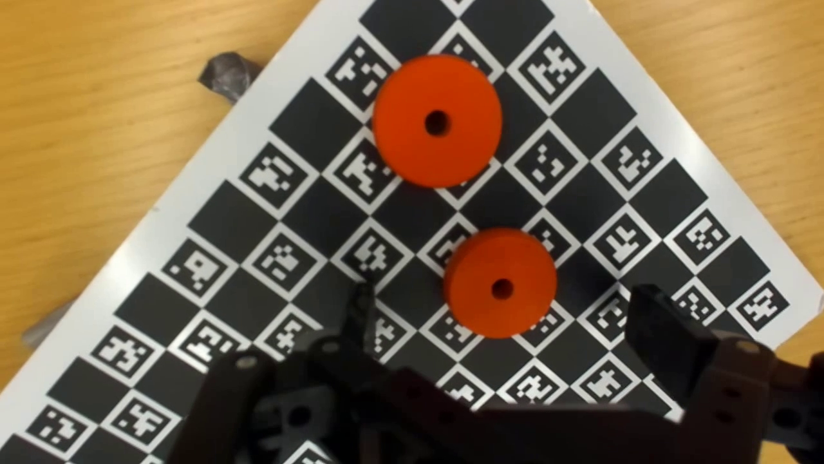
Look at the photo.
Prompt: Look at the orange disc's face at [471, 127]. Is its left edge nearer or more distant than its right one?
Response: Nearer.

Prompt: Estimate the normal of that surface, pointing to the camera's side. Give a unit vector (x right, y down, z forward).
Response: [0.07, 0.29, -0.95]

